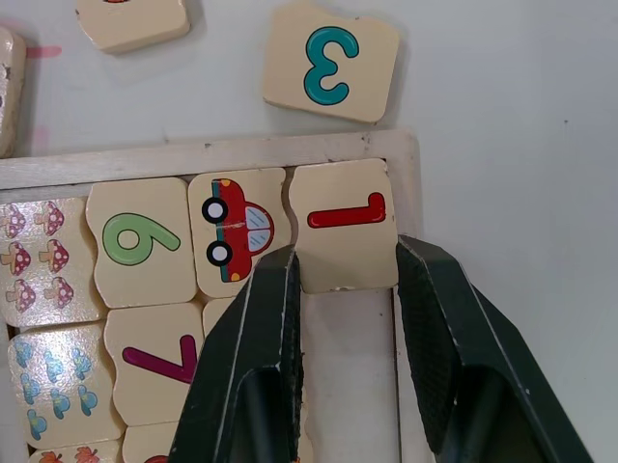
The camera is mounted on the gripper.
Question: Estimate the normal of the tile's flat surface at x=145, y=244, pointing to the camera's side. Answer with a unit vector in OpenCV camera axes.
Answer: (0.04, 0.11, -0.99)

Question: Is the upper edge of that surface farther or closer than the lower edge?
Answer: closer

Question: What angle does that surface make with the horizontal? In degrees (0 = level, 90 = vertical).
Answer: 2°

